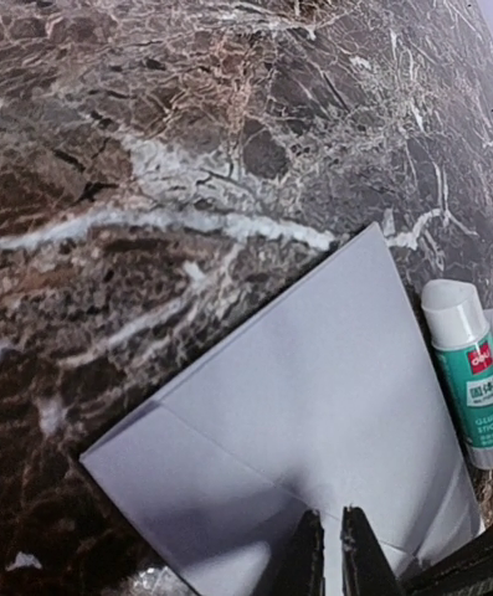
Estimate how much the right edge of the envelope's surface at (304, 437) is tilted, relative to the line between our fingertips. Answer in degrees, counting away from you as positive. 51
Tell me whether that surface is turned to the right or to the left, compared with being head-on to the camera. to the right
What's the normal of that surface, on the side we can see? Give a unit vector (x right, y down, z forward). (0.63, -0.14, -0.76)
